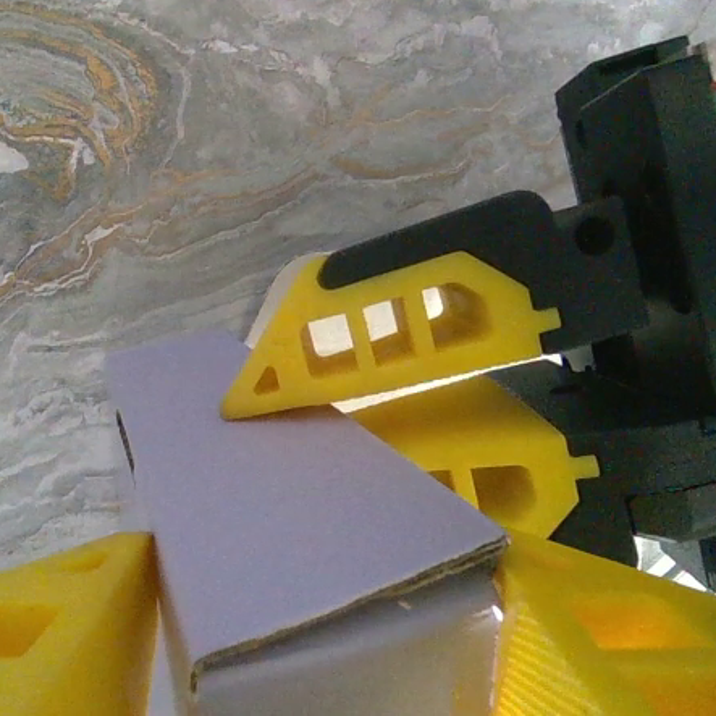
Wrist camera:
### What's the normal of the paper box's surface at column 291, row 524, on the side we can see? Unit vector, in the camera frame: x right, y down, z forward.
x=-0.10, y=-0.94, z=-0.32

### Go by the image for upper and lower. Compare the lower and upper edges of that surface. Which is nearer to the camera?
lower

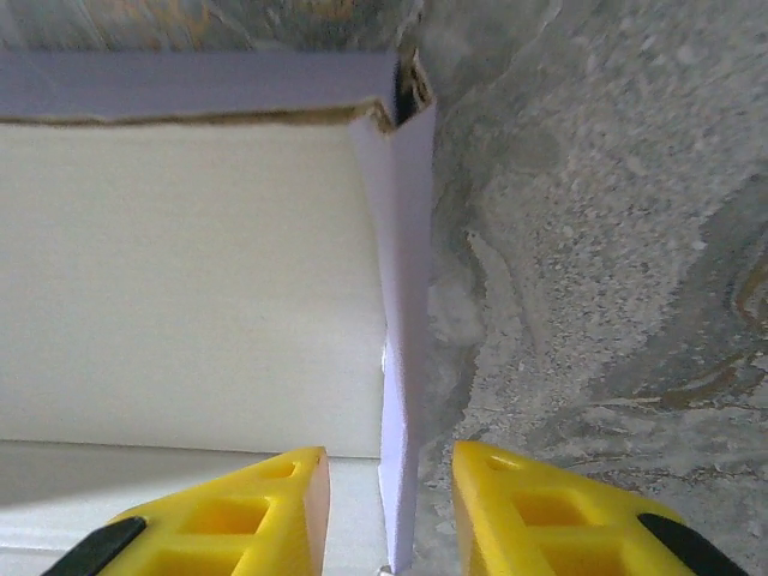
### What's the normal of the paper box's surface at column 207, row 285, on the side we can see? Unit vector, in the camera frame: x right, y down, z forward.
x=-0.06, y=0.60, z=-0.80

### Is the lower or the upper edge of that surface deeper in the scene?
lower

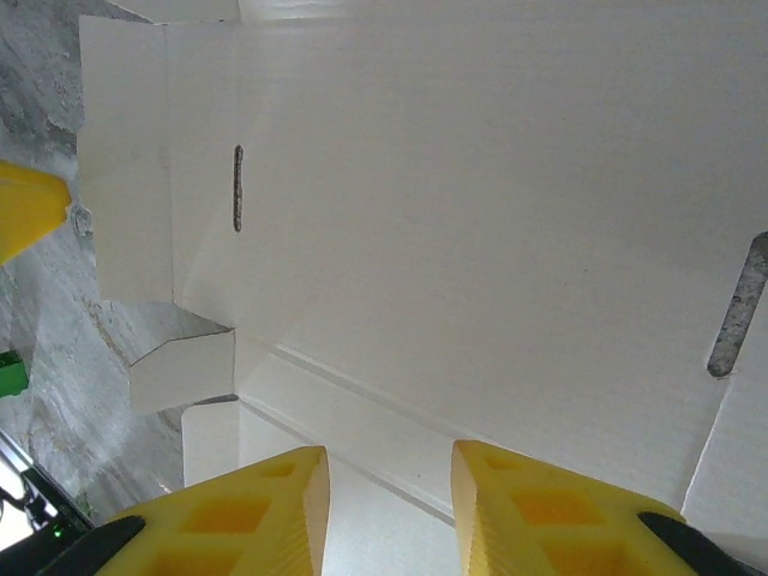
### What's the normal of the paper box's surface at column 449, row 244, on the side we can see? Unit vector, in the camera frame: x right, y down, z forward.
x=-0.55, y=0.20, z=-0.81

